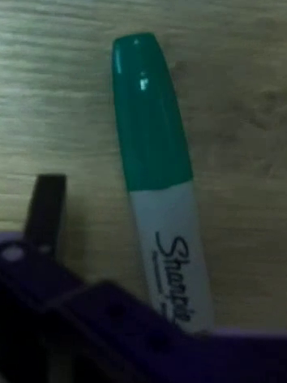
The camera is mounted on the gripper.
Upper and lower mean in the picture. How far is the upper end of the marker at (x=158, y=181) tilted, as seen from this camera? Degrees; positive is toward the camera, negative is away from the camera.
8

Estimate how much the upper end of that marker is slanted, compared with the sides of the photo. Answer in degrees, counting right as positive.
-11

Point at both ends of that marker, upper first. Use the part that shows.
(x=130, y=35) and (x=188, y=332)

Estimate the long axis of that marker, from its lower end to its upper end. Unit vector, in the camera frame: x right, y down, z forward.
x=-0.19, y=-0.97, z=-0.15

